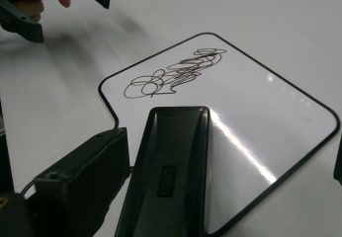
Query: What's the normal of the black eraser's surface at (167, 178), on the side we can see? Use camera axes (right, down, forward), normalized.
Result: (-0.21, -0.62, -0.75)
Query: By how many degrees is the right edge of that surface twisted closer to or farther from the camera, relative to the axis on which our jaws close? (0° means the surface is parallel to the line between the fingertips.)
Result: 5 degrees closer.
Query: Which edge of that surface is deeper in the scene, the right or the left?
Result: Left.
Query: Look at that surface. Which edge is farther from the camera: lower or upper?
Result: Upper.
